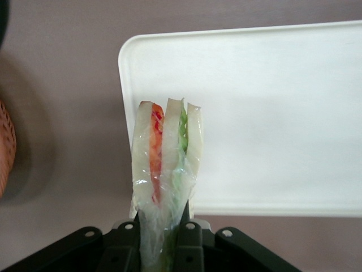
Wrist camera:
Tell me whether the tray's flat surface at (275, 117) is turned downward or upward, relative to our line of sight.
Downward

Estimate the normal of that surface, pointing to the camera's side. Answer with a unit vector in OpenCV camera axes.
(-0.10, 0.34, -0.94)

